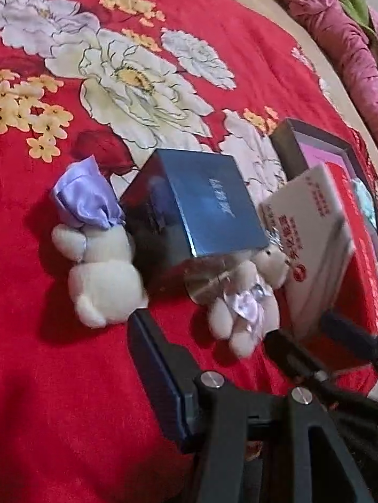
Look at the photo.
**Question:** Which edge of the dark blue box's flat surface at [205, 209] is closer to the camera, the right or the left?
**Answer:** the left edge

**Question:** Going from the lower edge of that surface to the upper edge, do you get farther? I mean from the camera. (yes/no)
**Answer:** yes

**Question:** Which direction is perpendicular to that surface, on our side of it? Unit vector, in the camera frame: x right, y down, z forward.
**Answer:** (0.56, -0.35, -0.75)

